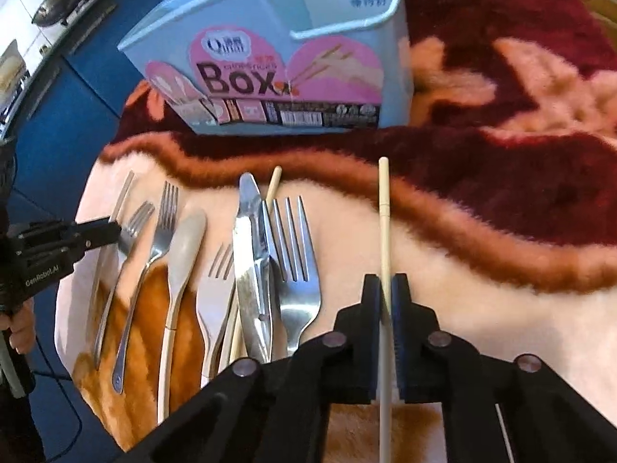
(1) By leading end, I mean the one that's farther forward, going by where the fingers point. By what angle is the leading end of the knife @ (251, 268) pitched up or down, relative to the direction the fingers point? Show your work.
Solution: Ends: upper (250, 172); lower (261, 363)
Axis, lower to upper (right, down, forward): x=-0.08, y=-0.94, z=0.32
Fingers: x=0.24, y=-0.33, z=0.91
Result: up by 54°
